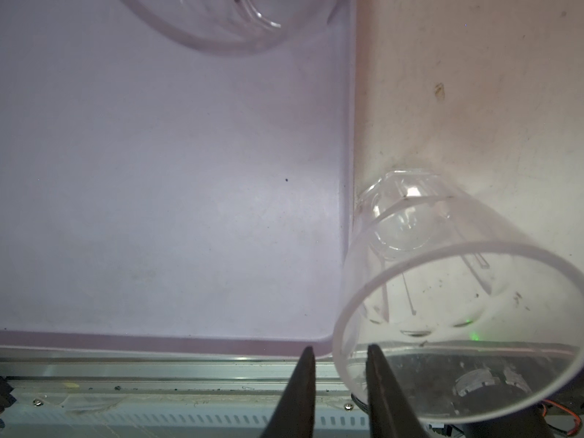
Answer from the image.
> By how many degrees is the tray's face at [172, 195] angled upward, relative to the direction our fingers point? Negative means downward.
-1
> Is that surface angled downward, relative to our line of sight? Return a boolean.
true
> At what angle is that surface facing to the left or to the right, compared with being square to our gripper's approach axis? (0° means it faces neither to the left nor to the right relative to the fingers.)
2 deg left
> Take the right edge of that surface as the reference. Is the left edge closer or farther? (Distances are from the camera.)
farther
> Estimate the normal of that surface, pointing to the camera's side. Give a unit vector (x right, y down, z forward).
x=-0.22, y=0.46, z=-0.86
